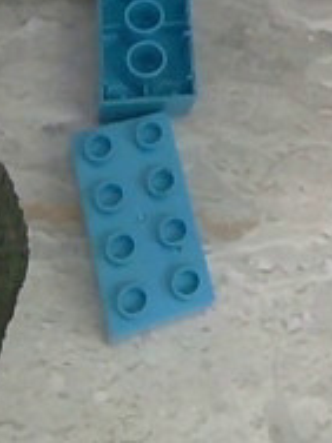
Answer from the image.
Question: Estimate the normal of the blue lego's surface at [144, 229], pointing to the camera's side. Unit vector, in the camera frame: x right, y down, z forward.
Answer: [0.08, -0.21, -0.97]

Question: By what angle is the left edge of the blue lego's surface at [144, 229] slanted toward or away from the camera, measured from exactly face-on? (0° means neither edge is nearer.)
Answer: 4 deg toward.

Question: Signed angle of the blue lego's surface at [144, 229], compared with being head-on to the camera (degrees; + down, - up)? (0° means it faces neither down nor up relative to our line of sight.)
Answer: -12

